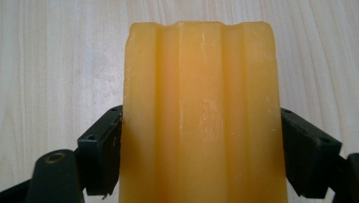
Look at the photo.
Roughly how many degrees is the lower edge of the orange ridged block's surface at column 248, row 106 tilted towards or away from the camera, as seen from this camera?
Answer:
6° towards
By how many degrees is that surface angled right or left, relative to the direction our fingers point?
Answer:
2° left
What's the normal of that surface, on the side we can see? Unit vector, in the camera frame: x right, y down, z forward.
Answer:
[-0.02, -0.12, -0.99]
